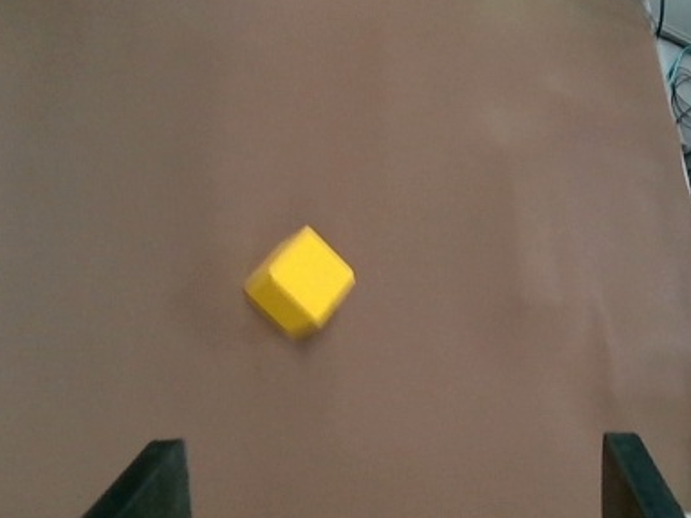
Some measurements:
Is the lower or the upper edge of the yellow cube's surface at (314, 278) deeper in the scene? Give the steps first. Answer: Normal (right, down, forward): [0.46, -0.30, -0.84]
Result: the upper edge
